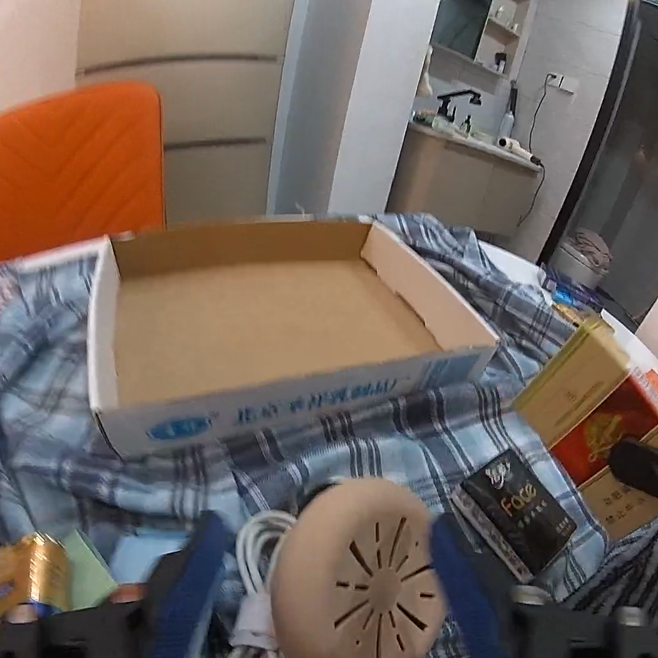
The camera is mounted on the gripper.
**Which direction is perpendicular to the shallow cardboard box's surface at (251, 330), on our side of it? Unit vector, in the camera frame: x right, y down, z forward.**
x=0.20, y=-0.77, z=-0.61

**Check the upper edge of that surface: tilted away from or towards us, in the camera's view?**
away

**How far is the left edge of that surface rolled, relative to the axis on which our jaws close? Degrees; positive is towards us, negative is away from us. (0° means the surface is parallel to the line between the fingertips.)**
10

